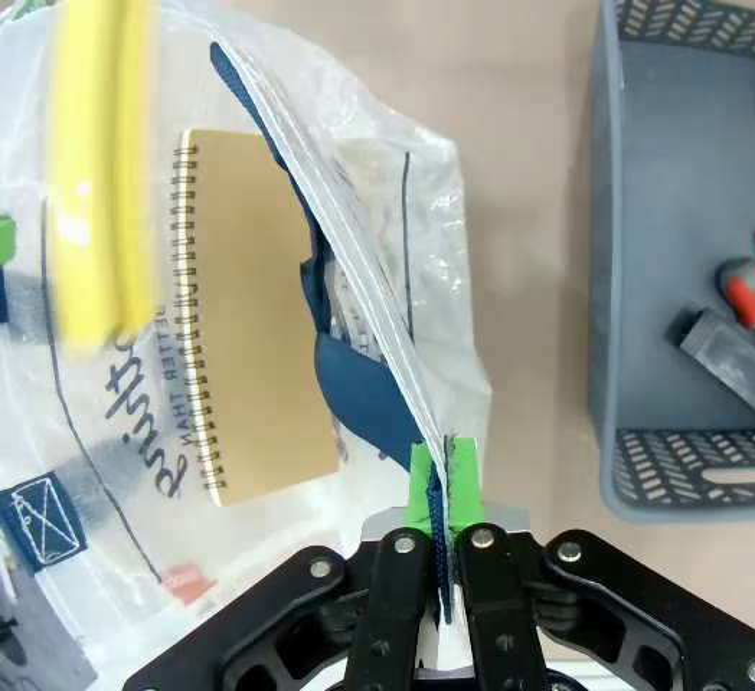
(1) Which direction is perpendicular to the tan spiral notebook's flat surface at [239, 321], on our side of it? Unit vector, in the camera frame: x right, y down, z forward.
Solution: (0.57, 0.08, -0.82)
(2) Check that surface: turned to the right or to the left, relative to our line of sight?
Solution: right
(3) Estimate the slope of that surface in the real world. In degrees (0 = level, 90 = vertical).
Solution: 49 degrees
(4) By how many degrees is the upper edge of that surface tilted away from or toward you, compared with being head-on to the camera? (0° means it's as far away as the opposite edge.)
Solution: 2 degrees toward
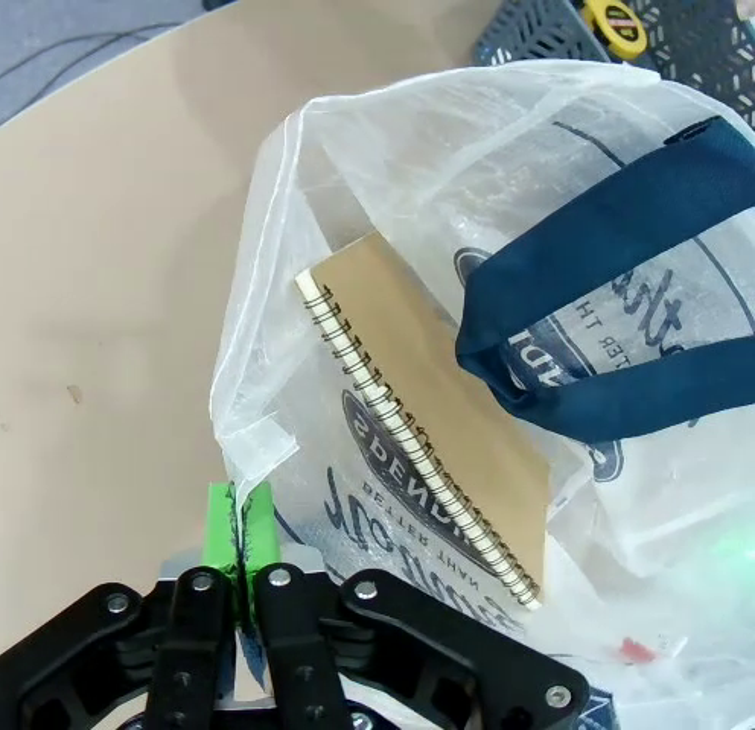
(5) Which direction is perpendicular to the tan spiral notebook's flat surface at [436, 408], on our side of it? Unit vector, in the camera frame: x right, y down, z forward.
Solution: (0.56, -0.22, -0.80)
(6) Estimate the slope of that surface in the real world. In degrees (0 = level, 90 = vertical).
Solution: 24 degrees
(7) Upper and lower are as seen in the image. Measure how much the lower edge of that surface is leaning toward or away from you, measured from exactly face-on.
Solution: 12 degrees toward
